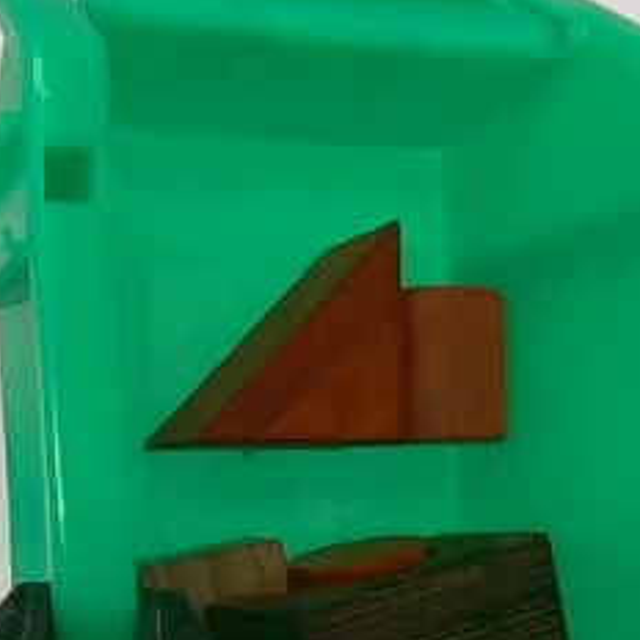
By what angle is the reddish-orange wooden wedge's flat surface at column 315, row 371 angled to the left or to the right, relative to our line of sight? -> 18° right
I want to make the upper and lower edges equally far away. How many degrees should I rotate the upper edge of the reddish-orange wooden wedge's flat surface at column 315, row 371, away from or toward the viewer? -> turn it 1° toward the viewer
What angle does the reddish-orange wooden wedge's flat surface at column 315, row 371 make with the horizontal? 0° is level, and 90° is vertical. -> 35°
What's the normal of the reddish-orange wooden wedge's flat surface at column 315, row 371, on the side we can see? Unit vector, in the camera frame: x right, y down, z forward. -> (0.31, -0.06, -0.95)
